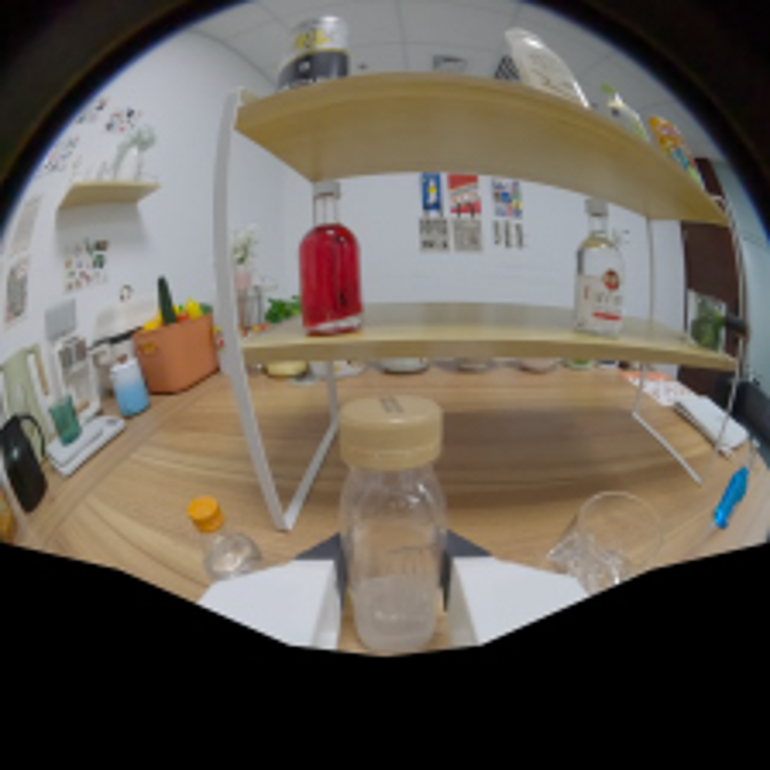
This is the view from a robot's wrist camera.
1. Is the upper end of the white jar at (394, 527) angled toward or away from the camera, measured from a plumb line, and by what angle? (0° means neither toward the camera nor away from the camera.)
18 degrees away
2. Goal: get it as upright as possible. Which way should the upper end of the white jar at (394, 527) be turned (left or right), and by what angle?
0 degrees
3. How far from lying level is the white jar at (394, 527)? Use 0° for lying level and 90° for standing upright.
72 degrees
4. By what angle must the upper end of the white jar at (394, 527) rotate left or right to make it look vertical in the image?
turn it 2 degrees right
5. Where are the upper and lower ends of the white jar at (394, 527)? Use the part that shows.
(388, 398) and (398, 651)
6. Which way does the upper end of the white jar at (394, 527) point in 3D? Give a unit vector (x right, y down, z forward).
x=-0.04, y=-1.00, z=-0.06
